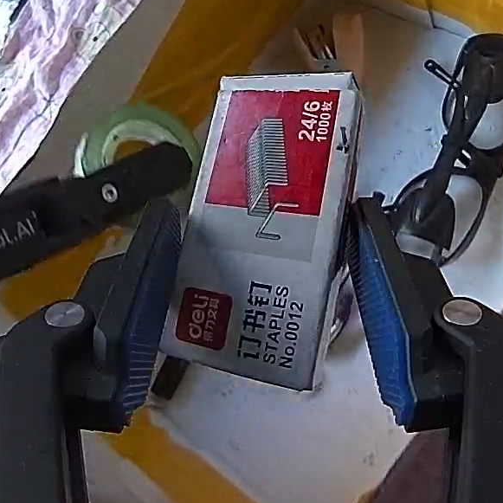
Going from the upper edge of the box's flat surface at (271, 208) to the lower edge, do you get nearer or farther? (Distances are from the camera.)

nearer

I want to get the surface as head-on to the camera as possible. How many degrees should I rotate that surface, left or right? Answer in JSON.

{"turn": "right", "degrees": 18}

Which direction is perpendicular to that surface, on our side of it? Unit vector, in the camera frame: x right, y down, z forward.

[-0.33, -0.20, -0.92]

